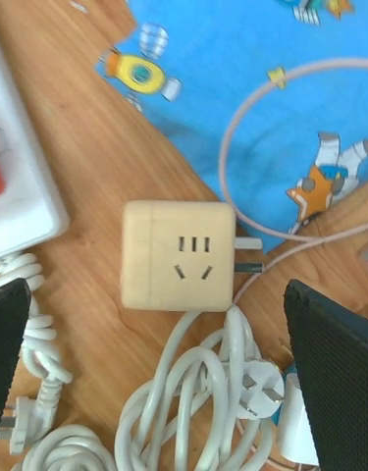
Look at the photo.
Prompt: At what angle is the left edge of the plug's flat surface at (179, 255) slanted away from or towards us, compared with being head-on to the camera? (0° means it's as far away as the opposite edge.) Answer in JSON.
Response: {"direction": "towards", "degrees": 3}

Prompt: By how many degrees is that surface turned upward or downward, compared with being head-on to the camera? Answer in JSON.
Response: {"direction": "down", "degrees": 8}

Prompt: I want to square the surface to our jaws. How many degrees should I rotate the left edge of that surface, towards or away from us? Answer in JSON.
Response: {"turn": "away", "degrees": 2}

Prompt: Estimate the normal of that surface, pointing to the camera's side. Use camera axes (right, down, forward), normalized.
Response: x=0.06, y=0.09, z=-0.99

